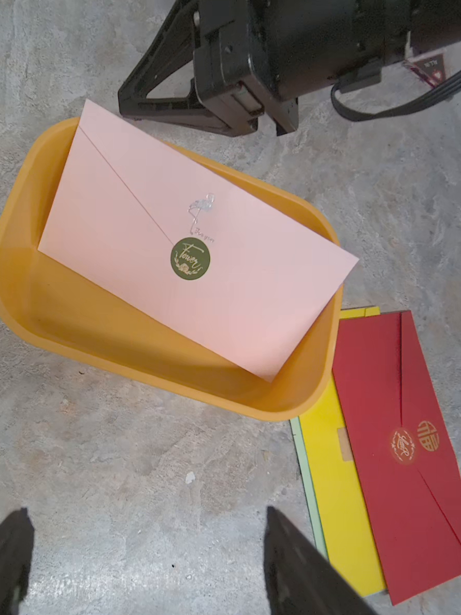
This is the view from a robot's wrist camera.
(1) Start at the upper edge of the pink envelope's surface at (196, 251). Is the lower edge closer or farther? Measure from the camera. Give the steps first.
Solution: Normal (right, down, forward): x=0.06, y=0.34, z=-0.94
Result: Farther.
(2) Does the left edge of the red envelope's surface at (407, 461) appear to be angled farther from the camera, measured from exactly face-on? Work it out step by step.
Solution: Normal (right, down, forward): x=0.41, y=-0.24, z=-0.88
Result: No.
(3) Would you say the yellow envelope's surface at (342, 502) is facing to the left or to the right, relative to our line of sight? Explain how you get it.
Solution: Normal (right, down, forward): x=0.41, y=-0.23, z=-0.88
Result: Right.
